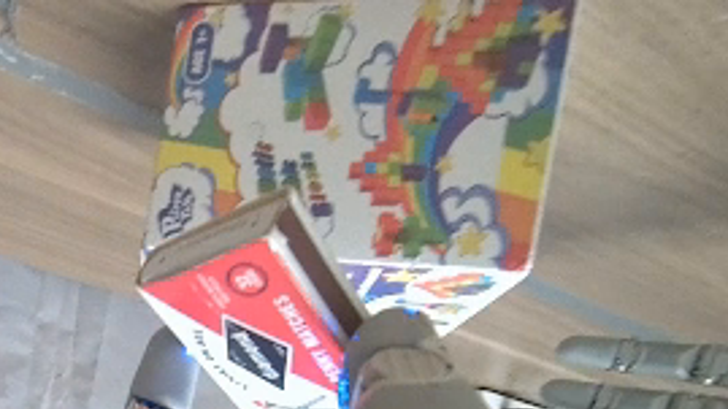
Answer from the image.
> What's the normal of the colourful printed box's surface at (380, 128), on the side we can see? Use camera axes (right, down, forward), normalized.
(0.18, -0.39, -0.90)
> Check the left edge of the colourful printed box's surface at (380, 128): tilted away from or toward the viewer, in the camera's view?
Toward the viewer.
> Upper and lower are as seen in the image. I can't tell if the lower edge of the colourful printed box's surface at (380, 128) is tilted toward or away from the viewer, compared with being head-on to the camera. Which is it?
Toward the viewer.
